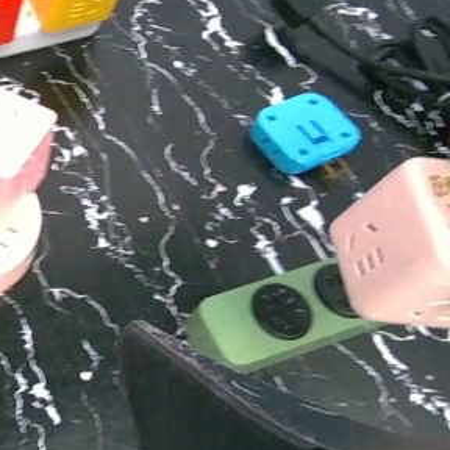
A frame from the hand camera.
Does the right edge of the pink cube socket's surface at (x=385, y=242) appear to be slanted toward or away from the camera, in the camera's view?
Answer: toward the camera
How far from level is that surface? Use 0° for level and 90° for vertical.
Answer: 84°
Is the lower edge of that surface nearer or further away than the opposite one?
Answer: nearer
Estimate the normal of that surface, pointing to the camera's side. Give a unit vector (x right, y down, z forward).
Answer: (-0.88, -0.11, -0.47)
